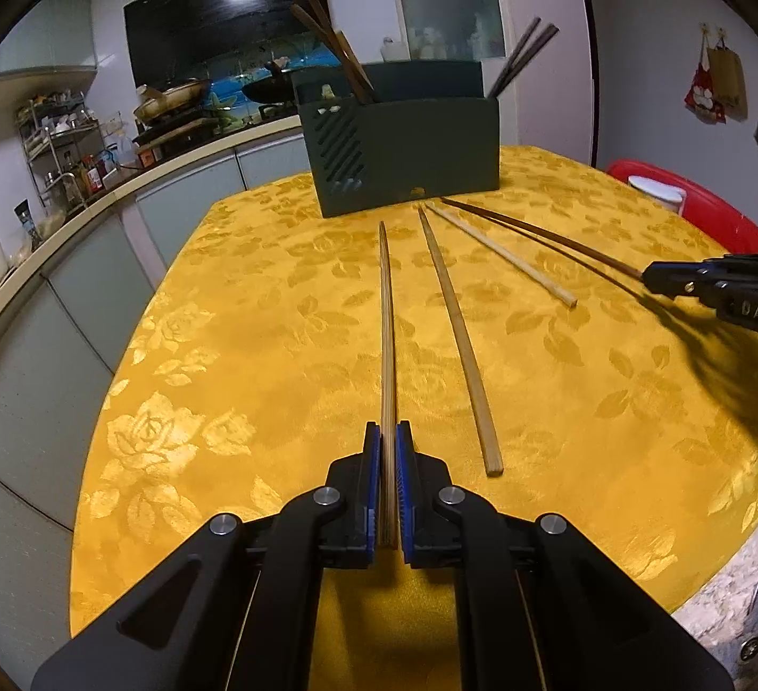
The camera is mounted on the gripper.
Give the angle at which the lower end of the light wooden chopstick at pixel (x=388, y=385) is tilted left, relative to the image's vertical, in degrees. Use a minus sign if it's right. -1
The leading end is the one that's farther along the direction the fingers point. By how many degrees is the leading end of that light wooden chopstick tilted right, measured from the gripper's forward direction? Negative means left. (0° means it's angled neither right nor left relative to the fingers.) 0
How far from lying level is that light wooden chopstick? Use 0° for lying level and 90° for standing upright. 1°.
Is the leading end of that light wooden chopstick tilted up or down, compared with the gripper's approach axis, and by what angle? 29° up.
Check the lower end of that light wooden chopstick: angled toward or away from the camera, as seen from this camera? Toward.
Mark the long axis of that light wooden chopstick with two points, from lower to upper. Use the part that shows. (x=390, y=548) and (x=384, y=221)
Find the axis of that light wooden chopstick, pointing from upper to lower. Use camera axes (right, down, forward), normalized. x=-0.01, y=0.68, z=-0.73
